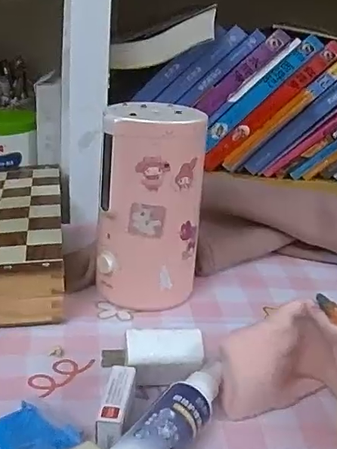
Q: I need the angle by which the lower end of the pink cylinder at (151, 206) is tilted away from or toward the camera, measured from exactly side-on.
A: 21° away from the camera
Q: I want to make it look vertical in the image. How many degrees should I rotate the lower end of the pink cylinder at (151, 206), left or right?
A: turn it 4° right
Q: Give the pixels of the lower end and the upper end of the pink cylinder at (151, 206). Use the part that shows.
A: (144, 310) and (158, 103)
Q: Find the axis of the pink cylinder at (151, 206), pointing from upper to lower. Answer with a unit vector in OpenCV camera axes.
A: x=-0.07, y=0.93, z=0.37
